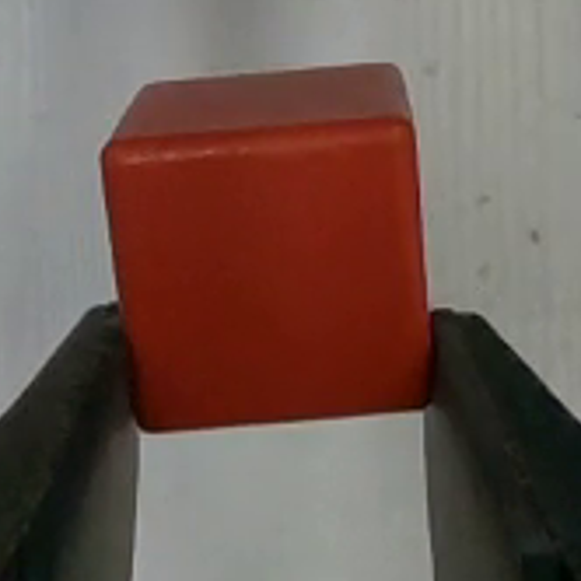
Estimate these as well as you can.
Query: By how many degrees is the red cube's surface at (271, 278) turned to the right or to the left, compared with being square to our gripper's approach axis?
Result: 1 degree left
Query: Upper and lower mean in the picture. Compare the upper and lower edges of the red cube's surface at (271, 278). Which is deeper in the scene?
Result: lower
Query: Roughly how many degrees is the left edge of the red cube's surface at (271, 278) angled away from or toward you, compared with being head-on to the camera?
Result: 2 degrees away
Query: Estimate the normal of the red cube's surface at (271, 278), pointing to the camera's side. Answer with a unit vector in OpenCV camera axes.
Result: (-0.03, 0.35, -0.94)
